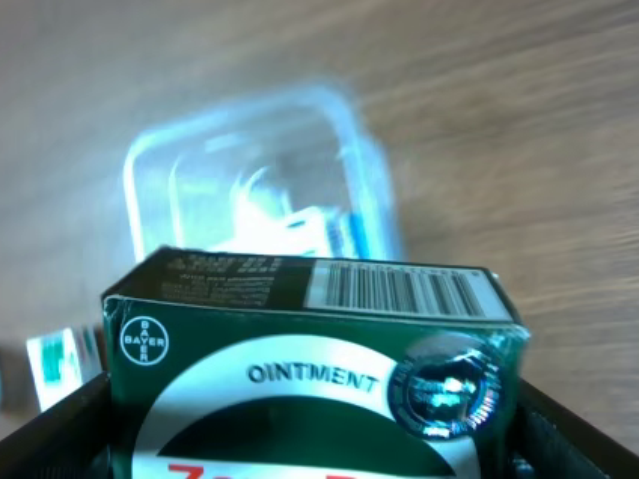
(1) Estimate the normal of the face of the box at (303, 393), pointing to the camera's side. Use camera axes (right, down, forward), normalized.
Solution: [-0.06, 0.25, -0.97]
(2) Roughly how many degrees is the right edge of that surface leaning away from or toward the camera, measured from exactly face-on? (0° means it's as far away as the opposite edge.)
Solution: Toward by 6°.
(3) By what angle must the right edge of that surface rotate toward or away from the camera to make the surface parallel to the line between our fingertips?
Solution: Turn it away from the camera by 3°.
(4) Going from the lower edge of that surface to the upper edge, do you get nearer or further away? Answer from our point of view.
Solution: Nearer.
